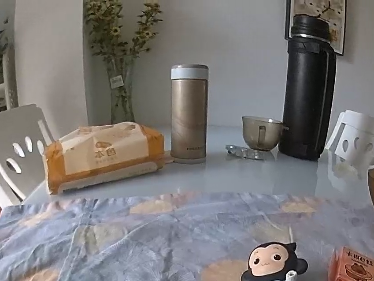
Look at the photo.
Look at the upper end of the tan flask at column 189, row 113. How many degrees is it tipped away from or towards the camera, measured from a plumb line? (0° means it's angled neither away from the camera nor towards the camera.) away by 2°
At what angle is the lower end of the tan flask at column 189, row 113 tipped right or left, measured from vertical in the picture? left by 1°
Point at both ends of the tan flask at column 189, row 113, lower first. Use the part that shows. column 188, row 163 and column 190, row 64
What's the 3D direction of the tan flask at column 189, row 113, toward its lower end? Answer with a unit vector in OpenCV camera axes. (-0.02, 0.99, 0.16)
